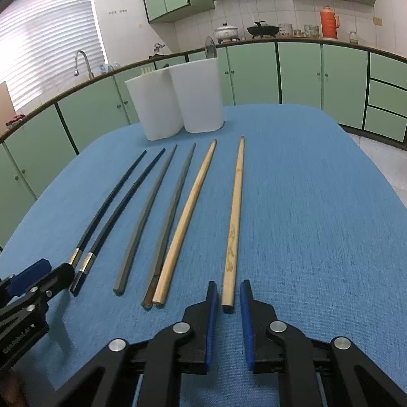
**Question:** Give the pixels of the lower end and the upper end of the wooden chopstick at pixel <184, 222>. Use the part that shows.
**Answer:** <157, 306> and <216, 139>

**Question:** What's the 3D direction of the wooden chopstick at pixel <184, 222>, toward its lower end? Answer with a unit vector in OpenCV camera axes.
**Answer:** [-0.20, 0.65, -0.74]

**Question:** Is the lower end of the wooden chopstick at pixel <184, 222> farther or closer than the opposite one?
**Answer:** closer

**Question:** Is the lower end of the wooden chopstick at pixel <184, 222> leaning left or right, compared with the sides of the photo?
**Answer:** left

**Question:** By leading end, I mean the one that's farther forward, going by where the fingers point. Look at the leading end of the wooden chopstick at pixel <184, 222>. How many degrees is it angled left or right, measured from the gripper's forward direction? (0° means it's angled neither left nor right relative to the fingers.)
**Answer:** right by 8°

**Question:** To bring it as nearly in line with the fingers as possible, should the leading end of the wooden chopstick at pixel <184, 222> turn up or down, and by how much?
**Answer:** turn it down by 34°

